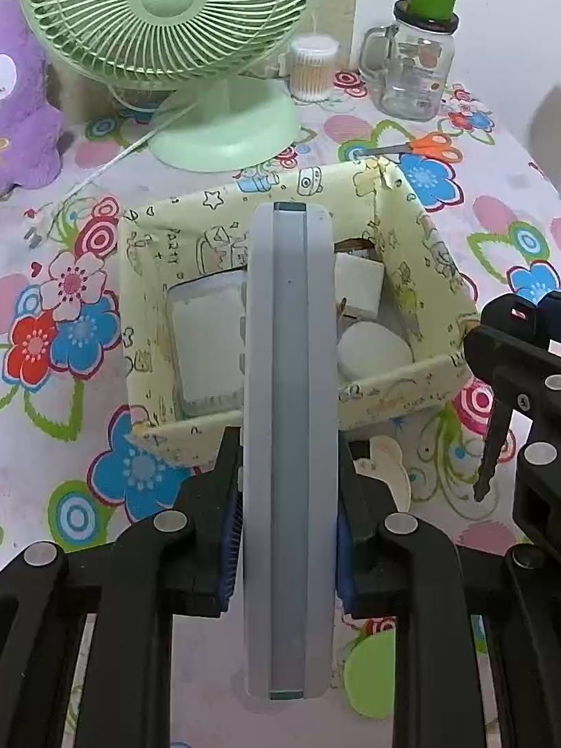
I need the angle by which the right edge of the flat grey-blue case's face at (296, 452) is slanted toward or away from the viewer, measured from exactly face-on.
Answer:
Away by 5°
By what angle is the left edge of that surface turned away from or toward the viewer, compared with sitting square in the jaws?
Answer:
Toward by 2°
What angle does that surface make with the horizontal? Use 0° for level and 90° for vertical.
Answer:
12°
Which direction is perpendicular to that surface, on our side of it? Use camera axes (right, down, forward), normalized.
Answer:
(0.06, -0.15, -0.99)
